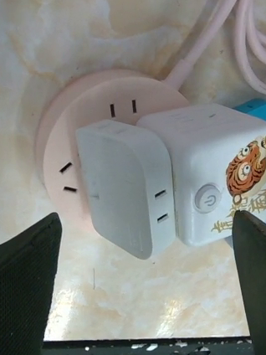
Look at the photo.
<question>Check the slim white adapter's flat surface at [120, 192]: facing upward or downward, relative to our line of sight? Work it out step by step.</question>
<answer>Normal (right, down, forward): [-0.75, 0.33, -0.57]
Result: Down</answer>
